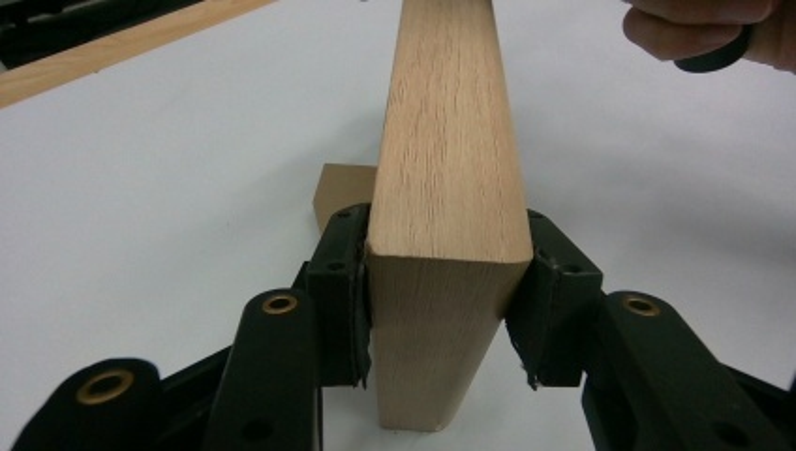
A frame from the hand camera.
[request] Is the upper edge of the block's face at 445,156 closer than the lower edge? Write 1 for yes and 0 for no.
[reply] 0
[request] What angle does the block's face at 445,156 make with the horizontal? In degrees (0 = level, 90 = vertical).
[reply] 4°
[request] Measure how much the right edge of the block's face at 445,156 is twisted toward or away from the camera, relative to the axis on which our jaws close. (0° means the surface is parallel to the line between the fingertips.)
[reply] 3° away
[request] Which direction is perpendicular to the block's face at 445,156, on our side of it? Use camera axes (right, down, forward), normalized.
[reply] x=0.05, y=-0.57, z=-0.82
